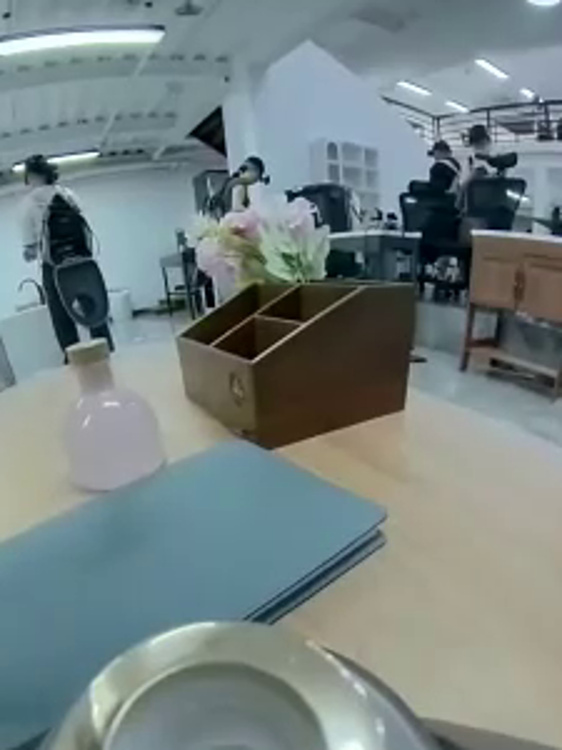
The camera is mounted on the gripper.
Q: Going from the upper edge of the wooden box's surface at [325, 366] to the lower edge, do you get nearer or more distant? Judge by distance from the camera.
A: more distant
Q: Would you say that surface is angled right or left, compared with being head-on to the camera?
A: right
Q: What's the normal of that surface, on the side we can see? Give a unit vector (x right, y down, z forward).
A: (0.51, 0.21, -0.84)
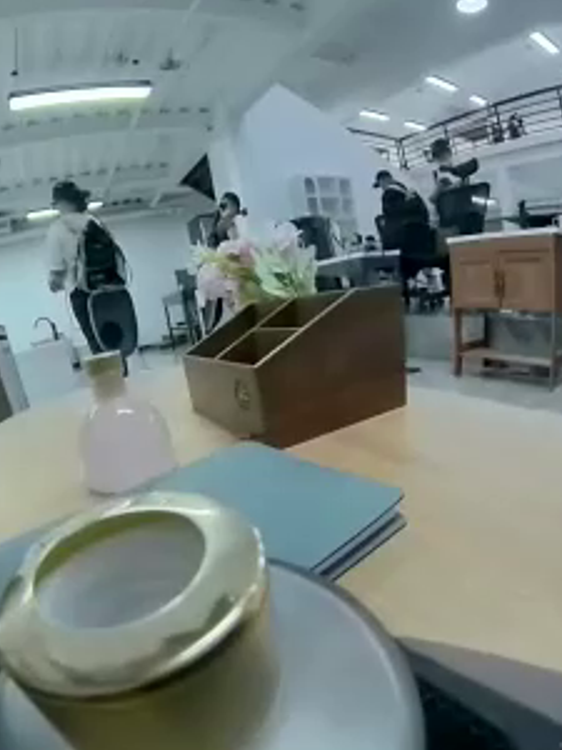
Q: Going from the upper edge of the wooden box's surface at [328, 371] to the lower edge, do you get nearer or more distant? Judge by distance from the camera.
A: more distant
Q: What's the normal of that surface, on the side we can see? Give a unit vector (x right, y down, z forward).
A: (0.52, 0.12, -0.84)
